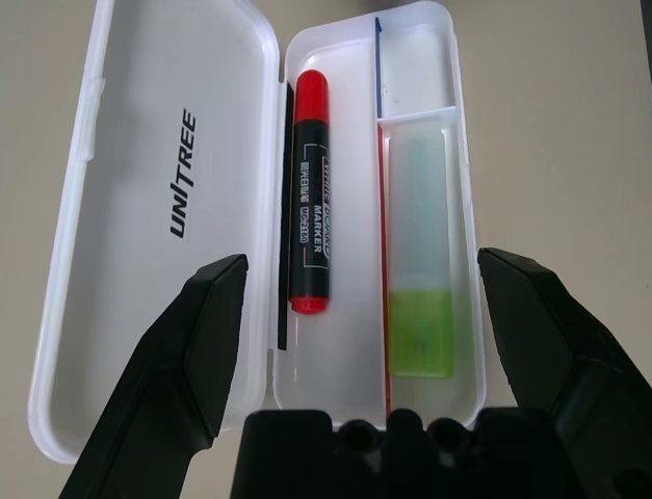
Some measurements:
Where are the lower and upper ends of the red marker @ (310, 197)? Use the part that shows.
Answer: (311, 314) and (308, 71)
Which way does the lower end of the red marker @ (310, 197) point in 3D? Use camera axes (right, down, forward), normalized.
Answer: (0.02, 0.96, -0.28)
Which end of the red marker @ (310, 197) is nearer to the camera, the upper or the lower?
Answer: The lower end
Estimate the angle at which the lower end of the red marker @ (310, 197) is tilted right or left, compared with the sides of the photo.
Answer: 1 degree right
